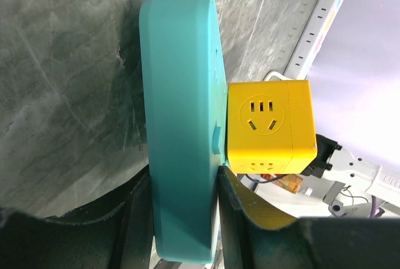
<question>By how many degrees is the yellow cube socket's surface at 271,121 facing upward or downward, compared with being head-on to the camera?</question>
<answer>up by 23°</answer>
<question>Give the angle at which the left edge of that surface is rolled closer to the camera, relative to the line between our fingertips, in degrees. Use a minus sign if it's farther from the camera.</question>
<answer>-9</answer>
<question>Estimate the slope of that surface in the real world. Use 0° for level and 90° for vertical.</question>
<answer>86°</answer>
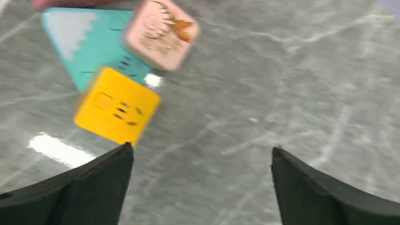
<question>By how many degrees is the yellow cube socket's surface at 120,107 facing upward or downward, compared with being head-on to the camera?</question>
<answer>down by 9°</answer>
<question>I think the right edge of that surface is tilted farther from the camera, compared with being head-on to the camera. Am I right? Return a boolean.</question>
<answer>true</answer>
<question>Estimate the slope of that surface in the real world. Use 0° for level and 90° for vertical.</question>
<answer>13°</answer>
